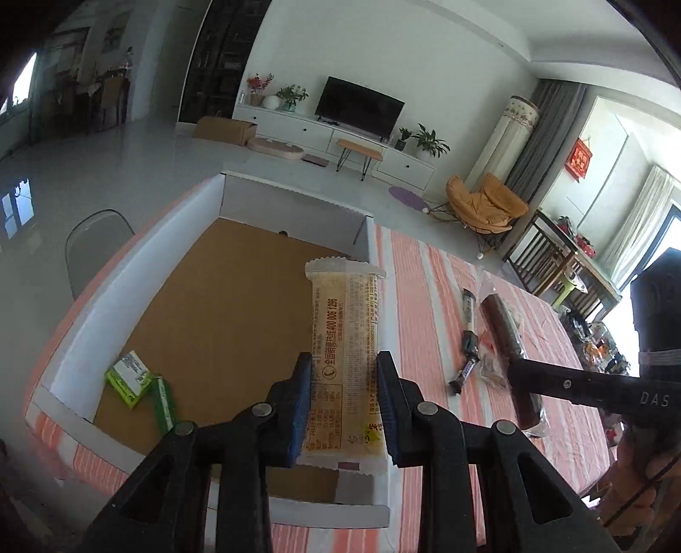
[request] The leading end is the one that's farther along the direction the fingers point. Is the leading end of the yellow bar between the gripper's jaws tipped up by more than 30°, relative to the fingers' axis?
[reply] yep
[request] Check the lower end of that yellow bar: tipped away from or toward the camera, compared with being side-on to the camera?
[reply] toward
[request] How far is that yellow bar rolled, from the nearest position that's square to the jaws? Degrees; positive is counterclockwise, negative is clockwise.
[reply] 0
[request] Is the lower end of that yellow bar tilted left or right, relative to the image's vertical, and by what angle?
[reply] 0°
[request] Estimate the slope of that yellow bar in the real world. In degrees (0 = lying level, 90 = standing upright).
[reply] 20°
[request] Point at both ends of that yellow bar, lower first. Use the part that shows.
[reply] (344,473) and (344,257)
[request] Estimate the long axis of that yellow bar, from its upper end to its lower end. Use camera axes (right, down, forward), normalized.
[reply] [0.00, 0.88, -0.48]
